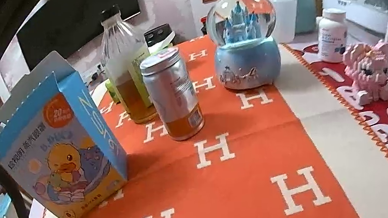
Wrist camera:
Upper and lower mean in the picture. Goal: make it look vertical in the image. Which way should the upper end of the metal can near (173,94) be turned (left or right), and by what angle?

Turn it 22° right

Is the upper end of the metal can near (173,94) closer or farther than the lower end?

Closer

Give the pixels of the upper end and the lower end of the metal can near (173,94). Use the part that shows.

(157,52) and (191,136)

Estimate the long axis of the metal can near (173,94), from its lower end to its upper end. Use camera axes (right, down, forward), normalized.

(-0.35, -0.82, -0.44)

